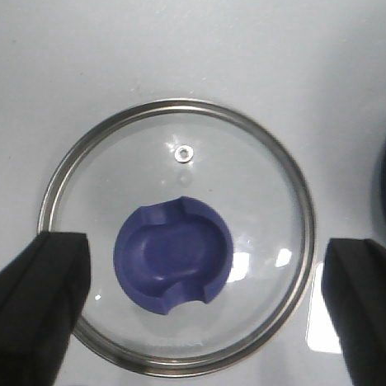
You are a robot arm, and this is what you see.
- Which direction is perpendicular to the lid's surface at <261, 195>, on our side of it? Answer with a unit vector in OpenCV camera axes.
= (-0.01, 0.08, -1.00)
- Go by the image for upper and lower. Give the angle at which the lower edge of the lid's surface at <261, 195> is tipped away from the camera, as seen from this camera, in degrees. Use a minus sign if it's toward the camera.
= 5
